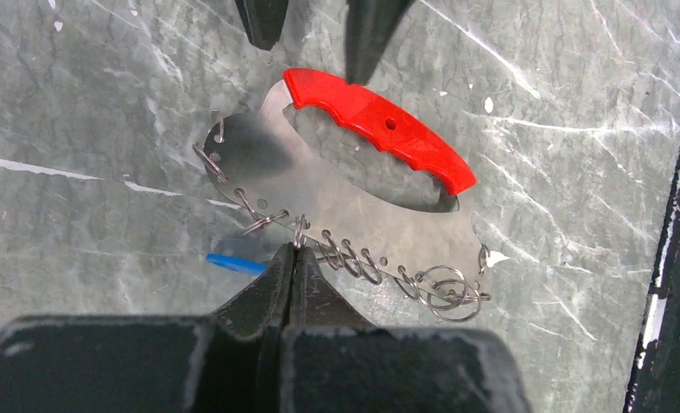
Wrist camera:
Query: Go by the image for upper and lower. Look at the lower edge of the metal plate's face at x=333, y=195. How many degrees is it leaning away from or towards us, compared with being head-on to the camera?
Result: Towards us by 20 deg
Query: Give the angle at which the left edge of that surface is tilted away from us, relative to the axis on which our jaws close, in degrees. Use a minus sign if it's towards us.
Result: -19
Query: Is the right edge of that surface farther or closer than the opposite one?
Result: Farther
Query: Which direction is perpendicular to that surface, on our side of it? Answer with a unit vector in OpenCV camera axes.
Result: (0.39, -0.29, -0.87)
